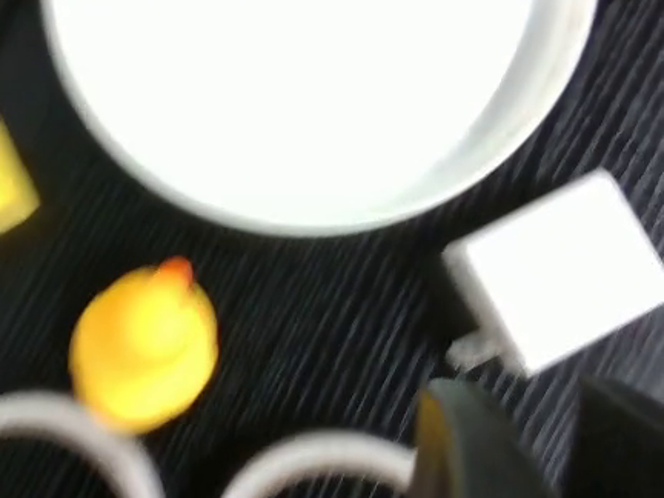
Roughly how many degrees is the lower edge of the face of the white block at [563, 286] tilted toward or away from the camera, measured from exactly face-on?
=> Toward by 5°
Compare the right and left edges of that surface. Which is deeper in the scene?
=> Right
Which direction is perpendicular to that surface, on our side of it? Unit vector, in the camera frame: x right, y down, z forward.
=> [0.13, -0.12, -0.98]
